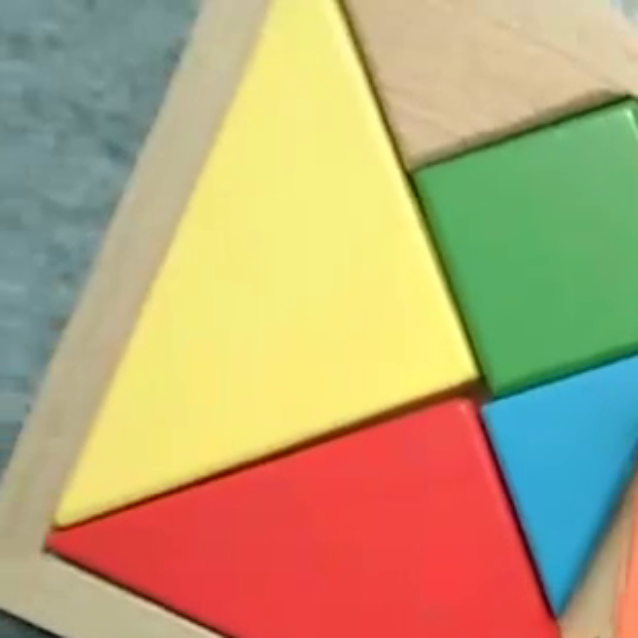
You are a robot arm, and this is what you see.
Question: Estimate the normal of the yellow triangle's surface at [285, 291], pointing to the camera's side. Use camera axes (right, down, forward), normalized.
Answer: [-0.36, -0.13, -0.93]

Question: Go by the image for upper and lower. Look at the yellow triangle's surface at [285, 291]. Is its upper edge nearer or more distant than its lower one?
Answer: More distant

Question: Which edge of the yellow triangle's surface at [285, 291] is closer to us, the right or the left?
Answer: The right edge

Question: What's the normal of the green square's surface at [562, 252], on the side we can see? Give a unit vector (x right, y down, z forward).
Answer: [-0.34, -0.13, -0.93]

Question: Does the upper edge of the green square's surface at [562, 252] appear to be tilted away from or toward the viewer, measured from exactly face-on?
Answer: Away from the viewer

